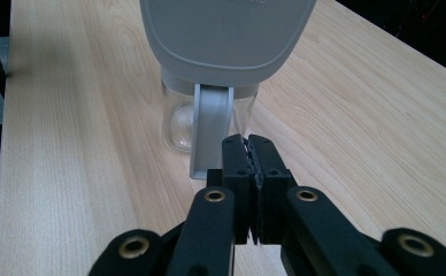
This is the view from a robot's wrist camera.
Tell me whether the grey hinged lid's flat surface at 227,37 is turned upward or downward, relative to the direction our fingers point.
down
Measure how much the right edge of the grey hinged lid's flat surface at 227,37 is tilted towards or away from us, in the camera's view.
away by 3 deg
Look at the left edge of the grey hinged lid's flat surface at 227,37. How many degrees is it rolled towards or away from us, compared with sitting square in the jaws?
towards by 3 deg
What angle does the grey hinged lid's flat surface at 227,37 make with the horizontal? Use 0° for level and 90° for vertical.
86 deg
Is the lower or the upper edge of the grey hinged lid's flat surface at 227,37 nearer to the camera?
upper
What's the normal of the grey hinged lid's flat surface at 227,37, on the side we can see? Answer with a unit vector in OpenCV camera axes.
x=0.04, y=0.72, z=-0.70
